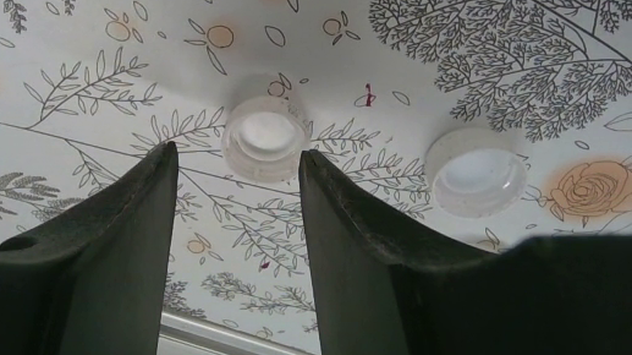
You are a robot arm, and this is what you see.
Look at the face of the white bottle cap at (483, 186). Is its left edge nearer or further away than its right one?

nearer

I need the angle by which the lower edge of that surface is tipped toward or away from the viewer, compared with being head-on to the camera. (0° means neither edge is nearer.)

39 deg away

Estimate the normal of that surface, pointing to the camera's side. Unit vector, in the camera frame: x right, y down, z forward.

[0.12, 0.59, -0.80]

